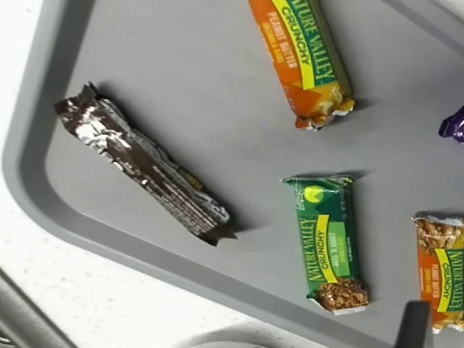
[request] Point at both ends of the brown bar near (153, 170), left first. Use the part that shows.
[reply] (66, 96) and (227, 234)
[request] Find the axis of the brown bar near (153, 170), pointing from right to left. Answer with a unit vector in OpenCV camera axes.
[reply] x=-0.69, y=-0.71, z=-0.15
